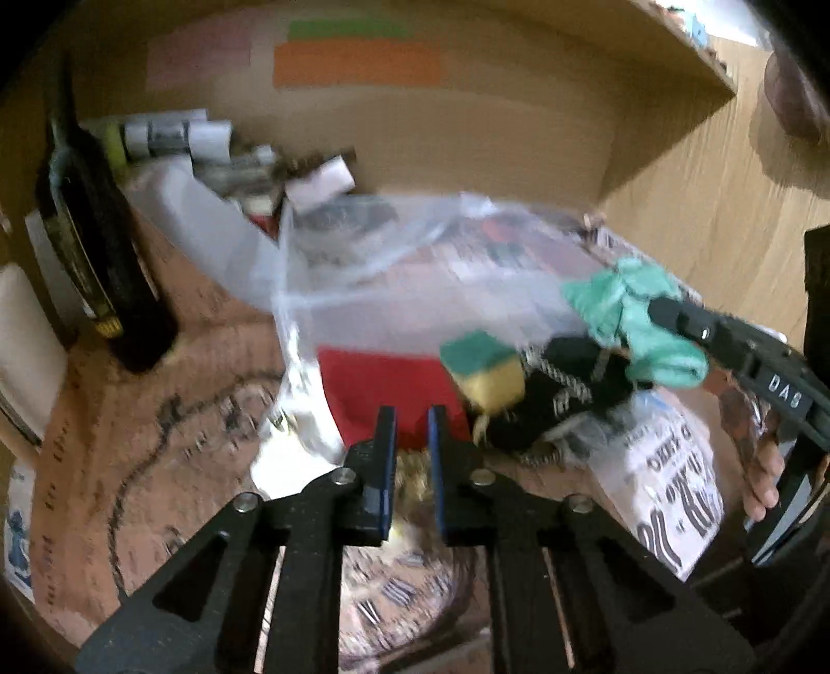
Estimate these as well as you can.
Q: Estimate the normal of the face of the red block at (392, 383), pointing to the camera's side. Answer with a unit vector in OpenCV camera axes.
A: x=0.25, y=-0.71, z=-0.66
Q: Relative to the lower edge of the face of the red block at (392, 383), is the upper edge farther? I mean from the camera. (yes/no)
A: yes
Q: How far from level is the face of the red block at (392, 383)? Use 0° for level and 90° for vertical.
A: 11°
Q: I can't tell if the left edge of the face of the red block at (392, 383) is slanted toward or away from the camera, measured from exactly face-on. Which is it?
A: toward the camera
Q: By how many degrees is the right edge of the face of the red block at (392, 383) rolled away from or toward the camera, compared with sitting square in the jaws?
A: away from the camera by 14°
